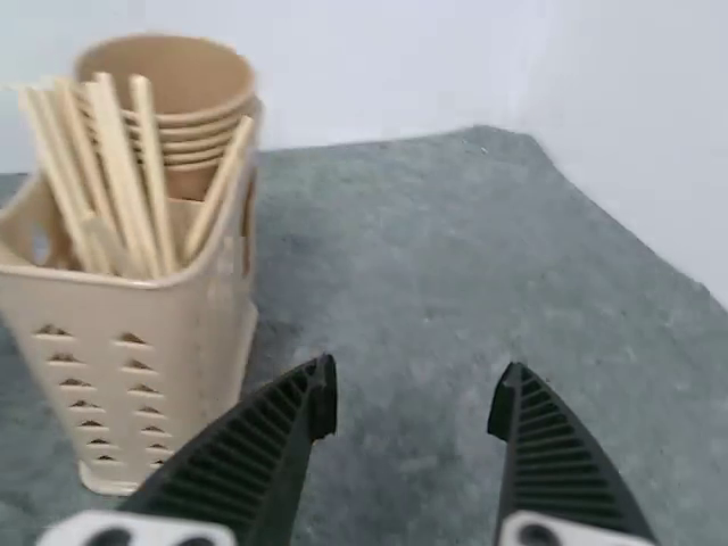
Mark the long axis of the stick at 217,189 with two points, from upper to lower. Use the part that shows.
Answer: 249,117 and 185,261
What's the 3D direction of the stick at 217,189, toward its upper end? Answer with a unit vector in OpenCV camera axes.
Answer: [0.47, -0.83, -0.30]
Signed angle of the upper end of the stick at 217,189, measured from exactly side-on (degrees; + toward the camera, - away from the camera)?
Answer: 17
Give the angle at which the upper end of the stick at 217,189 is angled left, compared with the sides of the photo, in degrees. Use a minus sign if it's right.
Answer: -24
